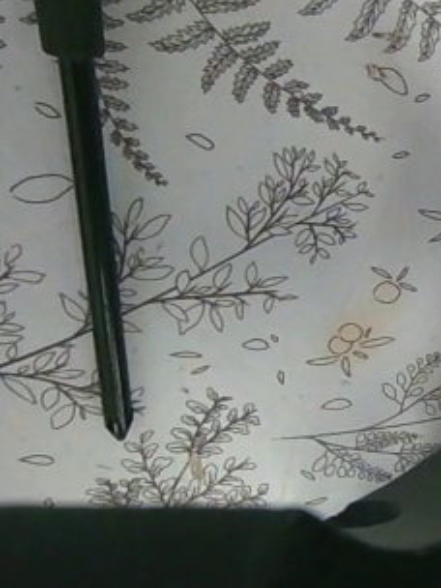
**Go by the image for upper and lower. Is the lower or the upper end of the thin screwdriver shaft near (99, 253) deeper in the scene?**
The lower end.

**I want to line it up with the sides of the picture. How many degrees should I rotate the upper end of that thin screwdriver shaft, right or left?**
Turn it 7° right.

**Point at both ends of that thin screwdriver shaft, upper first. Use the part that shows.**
(76, 61) and (121, 438)

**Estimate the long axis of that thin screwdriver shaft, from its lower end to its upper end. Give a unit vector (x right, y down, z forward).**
x=-0.05, y=-0.91, z=-0.41

